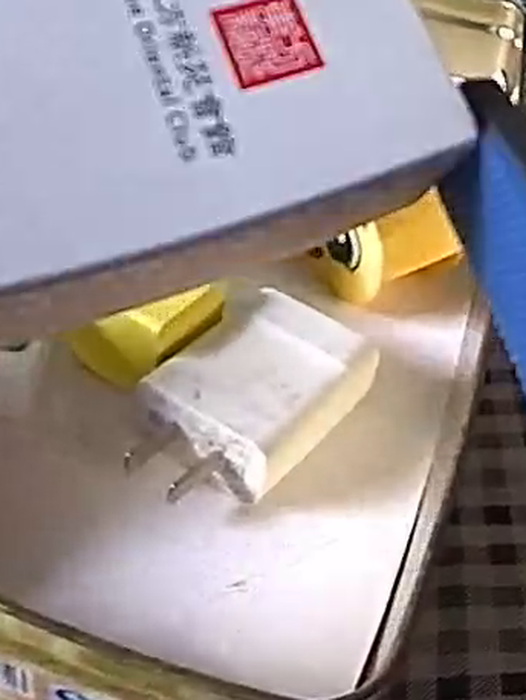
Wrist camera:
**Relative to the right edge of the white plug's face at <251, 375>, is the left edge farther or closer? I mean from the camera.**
closer

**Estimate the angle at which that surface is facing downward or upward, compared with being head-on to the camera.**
42° upward

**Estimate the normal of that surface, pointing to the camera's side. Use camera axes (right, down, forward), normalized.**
[0.12, -0.68, -0.72]

